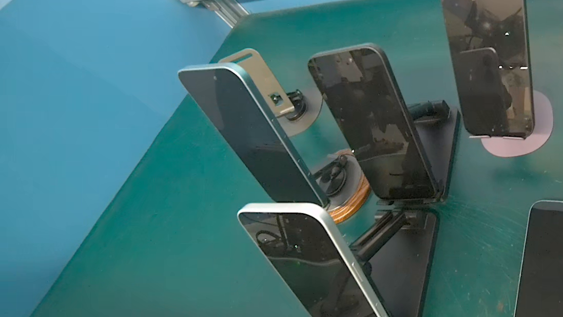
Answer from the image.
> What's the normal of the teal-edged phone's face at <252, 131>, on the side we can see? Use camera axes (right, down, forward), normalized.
(-0.60, 0.61, -0.51)
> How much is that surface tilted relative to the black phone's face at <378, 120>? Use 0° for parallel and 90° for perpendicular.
6°.
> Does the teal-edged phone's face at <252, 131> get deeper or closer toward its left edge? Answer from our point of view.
Deeper.
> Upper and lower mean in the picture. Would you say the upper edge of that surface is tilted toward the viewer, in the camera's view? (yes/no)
Yes.
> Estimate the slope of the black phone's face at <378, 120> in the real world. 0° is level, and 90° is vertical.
68°.
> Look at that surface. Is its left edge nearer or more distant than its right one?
More distant.
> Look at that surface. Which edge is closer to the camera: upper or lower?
The upper edge.
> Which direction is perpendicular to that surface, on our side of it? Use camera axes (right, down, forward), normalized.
(-0.53, 0.60, -0.59)
